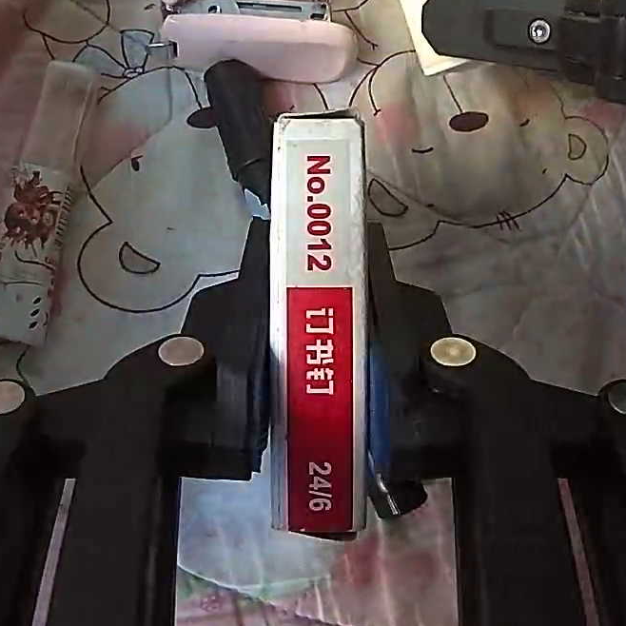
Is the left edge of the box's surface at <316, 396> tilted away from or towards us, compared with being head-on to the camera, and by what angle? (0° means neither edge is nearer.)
2° away
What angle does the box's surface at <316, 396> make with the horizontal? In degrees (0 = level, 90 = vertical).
23°
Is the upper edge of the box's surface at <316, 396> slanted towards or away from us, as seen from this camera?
Towards
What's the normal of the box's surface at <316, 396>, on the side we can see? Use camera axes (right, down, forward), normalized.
(-0.03, 0.15, -0.99)
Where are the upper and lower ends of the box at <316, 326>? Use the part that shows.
<313, 114> and <318, 534>
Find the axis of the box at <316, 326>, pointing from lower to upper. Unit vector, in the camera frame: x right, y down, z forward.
(-0.01, -0.99, -0.12)
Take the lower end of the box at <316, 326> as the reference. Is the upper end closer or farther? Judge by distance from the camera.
Closer
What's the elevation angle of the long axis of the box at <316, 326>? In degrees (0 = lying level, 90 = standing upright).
16°
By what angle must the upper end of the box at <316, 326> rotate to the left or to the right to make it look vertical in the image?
Turn it 1° right
